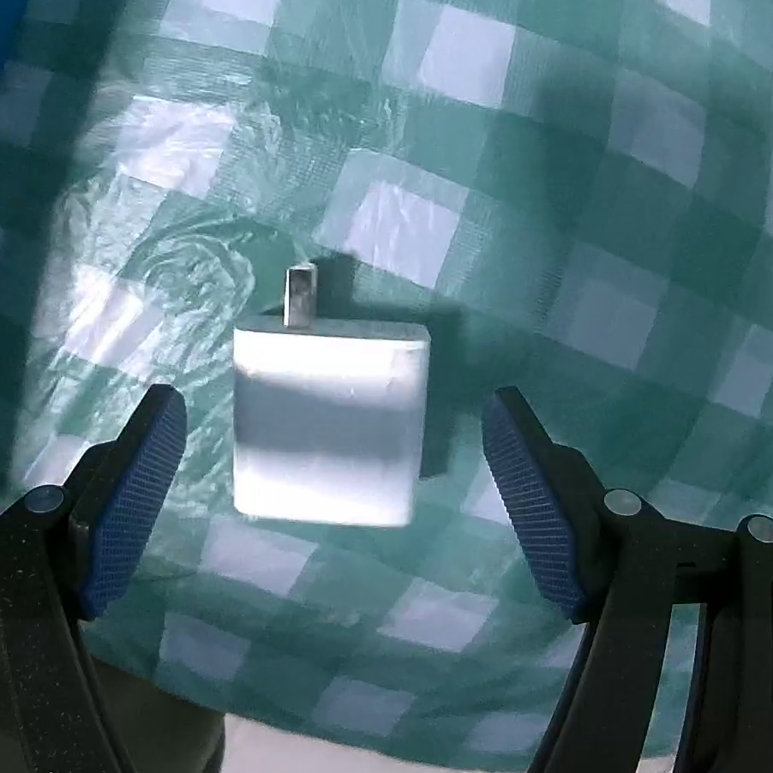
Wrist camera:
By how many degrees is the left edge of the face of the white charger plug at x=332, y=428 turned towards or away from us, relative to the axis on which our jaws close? away from us by 4 degrees
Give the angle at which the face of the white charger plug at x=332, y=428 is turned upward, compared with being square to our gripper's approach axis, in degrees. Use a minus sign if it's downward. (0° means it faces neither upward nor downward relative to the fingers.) 12
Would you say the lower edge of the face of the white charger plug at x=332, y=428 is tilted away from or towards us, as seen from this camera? away from us
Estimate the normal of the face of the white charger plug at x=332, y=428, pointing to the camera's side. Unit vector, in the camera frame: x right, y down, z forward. (0.02, 0.28, -0.96)
